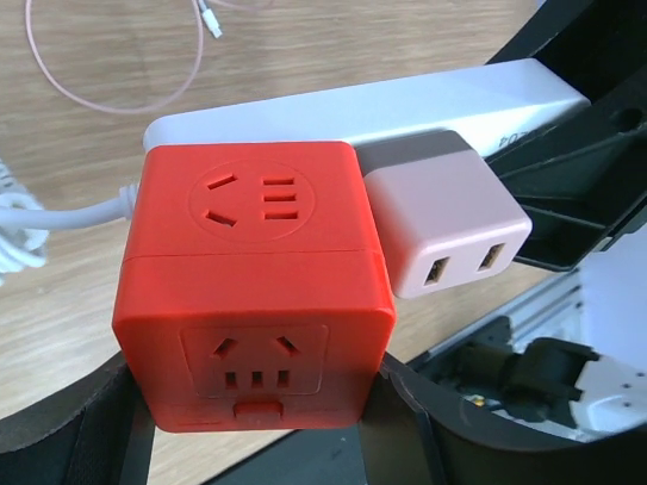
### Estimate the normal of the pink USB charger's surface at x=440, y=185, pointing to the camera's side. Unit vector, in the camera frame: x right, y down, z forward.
(0.07, -0.65, -0.76)

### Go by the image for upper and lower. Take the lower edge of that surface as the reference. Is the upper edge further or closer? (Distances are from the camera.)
further

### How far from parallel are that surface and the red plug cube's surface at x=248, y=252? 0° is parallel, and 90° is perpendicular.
2°

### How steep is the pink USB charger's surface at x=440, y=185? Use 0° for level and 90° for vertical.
51°

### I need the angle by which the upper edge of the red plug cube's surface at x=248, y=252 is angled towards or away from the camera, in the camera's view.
away from the camera by 41°

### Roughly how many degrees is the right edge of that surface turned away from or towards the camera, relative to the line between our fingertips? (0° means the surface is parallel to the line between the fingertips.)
towards the camera by 1°

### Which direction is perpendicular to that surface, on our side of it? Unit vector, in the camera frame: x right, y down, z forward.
(0.08, -0.68, -0.73)

